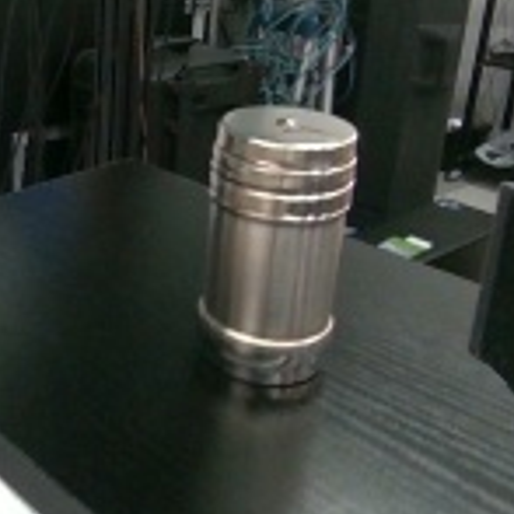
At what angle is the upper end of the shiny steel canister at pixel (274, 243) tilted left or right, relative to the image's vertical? 7 degrees right.
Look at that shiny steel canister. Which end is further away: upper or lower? The lower end.
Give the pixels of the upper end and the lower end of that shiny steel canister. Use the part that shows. (291, 107) and (255, 382)
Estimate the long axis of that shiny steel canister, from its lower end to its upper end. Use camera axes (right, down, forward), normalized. x=0.12, y=-0.90, z=-0.43
